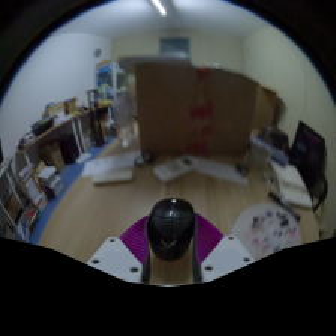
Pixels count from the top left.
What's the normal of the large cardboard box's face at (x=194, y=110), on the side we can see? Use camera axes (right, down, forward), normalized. x=0.01, y=0.58, z=-0.82
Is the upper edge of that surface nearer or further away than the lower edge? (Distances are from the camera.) Nearer
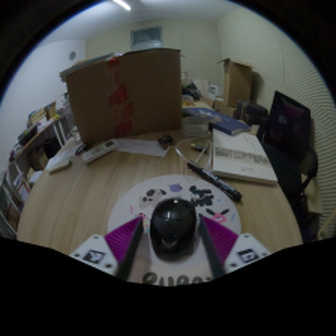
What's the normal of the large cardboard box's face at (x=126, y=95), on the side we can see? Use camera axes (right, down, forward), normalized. x=0.13, y=0.64, z=-0.75
